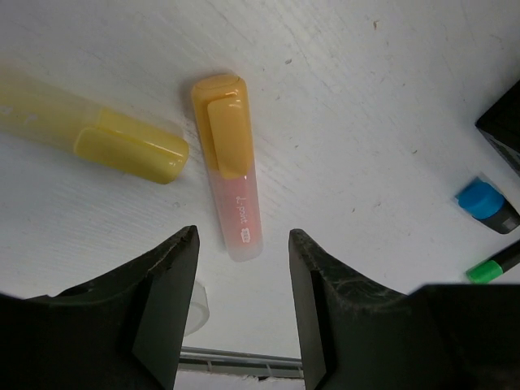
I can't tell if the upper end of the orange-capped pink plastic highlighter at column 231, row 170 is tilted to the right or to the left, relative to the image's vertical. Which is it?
left

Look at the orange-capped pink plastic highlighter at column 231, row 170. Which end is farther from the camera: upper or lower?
lower

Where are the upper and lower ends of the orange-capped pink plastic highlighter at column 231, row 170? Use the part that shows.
column 214, row 74 and column 246, row 260

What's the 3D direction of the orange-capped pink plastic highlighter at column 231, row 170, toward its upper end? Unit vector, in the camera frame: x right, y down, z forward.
(-0.06, -0.69, -0.73)

